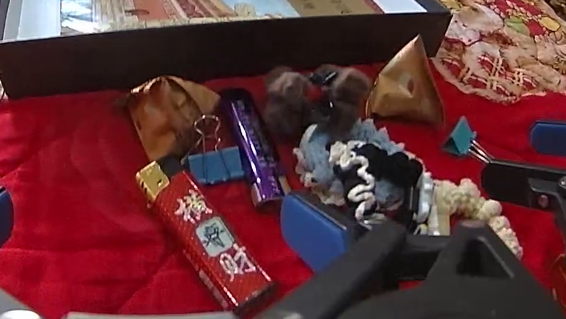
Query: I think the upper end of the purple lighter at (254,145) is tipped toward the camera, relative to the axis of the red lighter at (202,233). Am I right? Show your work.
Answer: Ends: upper (232,87); lower (276,204)
Axis, lower to upper (right, down, forward): (-0.32, -0.73, 0.60)
Other ends: upper (152,161); lower (253,304)
Other axis, lower to upper: (-0.62, -0.66, 0.42)
Result: No
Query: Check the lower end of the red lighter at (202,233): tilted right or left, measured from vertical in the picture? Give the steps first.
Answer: Ends: lower (253,304); upper (152,161)
Result: Right
